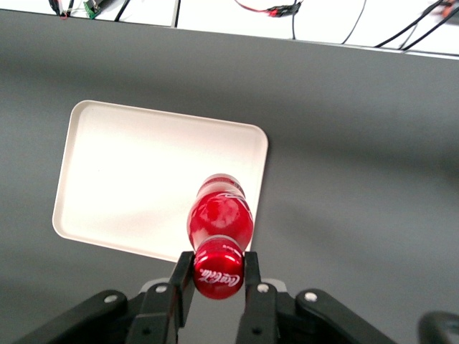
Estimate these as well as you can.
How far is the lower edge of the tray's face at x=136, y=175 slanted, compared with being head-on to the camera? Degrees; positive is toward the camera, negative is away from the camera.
1

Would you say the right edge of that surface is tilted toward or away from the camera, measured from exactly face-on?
Toward the camera

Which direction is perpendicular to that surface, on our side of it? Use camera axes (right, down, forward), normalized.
x=-0.11, y=-0.02, z=-0.99

